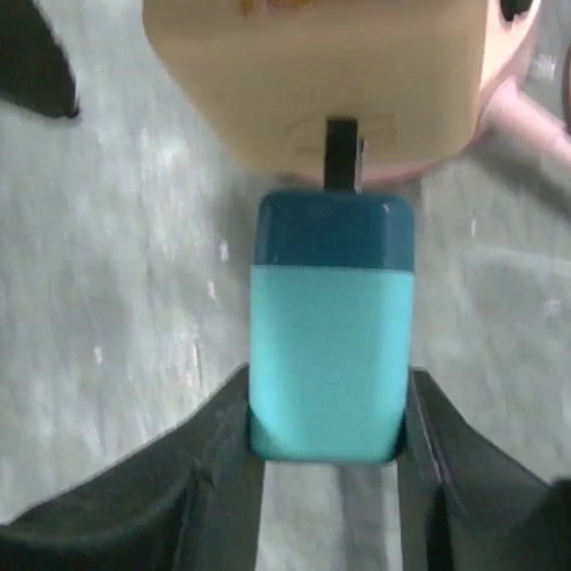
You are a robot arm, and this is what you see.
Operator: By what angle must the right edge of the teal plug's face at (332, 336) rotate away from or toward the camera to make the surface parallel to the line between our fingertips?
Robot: Turn it 2 degrees toward the camera
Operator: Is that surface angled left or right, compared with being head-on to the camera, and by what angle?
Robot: 2 degrees left
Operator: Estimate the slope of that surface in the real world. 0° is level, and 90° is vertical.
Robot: 12 degrees
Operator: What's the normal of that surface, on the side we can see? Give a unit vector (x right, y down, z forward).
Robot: [-0.09, -0.06, -0.99]
